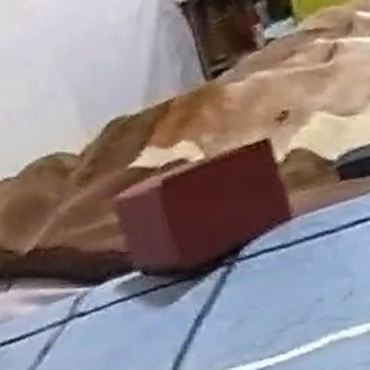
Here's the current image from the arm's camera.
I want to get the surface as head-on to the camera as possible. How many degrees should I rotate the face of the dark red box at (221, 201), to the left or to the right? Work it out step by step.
Normal (right, down, forward): [0.40, -0.10, -0.91]
Result: Turn it left by 26°
